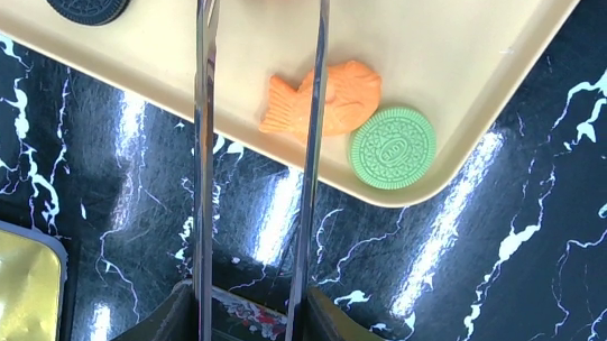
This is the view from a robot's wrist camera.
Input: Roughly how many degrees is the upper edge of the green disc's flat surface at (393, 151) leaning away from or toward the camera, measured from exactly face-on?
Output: 16° toward
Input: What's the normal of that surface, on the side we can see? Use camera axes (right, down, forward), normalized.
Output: x=-0.02, y=0.31, z=-0.95
